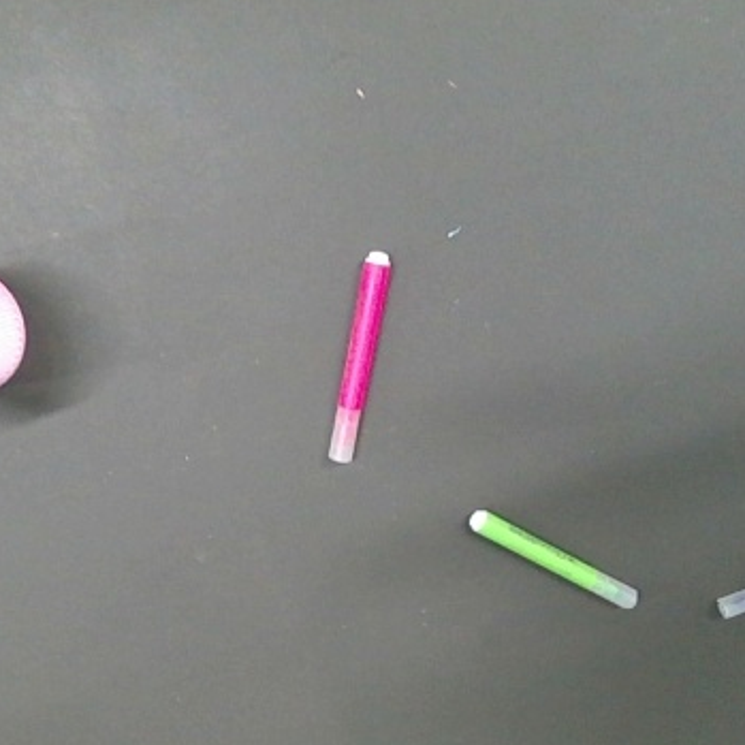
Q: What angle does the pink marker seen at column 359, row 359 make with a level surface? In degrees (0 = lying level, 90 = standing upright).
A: 0°
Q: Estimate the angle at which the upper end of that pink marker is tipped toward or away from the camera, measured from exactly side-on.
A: 8° toward the camera
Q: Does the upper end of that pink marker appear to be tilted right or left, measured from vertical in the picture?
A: Right
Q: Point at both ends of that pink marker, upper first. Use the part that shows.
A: column 380, row 251 and column 340, row 462
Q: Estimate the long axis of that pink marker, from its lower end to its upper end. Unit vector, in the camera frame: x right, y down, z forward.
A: (0.19, -0.97, -0.14)
